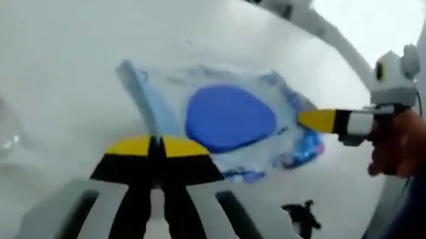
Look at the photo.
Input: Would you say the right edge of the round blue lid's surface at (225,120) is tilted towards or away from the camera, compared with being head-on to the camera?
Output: away
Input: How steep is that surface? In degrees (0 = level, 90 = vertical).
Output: 8 degrees
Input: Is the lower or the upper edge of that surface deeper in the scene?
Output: upper
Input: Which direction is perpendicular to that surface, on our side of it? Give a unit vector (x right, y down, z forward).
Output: [0.42, -0.44, -0.79]
